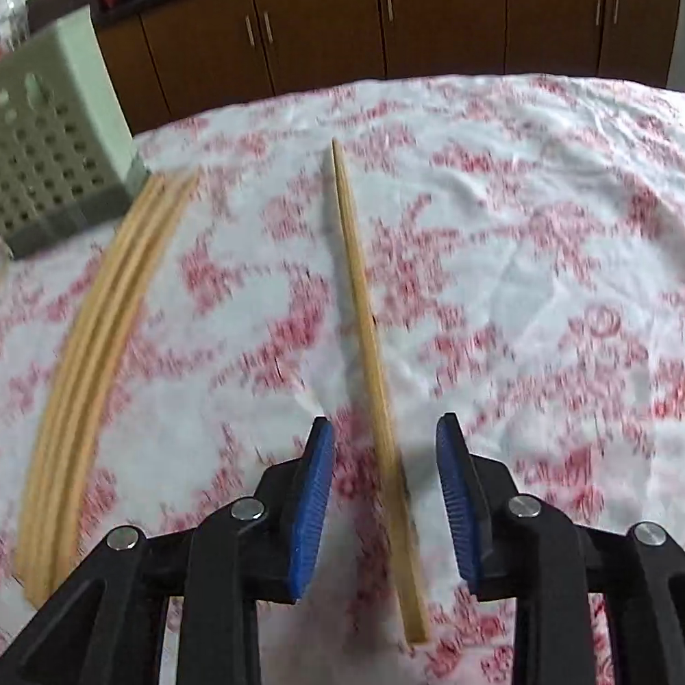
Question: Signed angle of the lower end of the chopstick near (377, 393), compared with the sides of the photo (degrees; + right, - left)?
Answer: 10

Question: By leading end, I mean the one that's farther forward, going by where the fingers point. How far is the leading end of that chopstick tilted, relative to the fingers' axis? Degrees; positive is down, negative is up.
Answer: -36

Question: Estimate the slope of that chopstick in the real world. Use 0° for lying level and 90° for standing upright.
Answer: 0°

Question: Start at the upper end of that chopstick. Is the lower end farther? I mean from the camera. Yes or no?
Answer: No

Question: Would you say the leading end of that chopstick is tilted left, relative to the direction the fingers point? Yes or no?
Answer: Yes

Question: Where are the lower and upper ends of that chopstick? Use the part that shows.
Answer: (422, 643) and (336, 139)

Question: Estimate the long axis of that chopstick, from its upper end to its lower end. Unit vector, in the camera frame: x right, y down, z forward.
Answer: [0.09, 0.79, -0.60]

